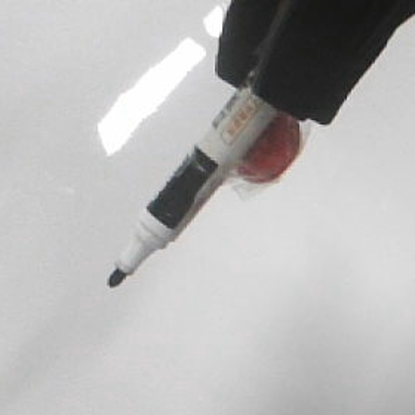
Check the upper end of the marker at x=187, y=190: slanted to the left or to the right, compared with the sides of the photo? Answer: Right
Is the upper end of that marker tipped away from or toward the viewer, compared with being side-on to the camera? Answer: Toward
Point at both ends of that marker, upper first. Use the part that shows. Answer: x=263, y=96 and x=109, y=286
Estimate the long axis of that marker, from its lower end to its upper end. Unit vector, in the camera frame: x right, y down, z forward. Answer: (0.61, -0.76, -0.24)
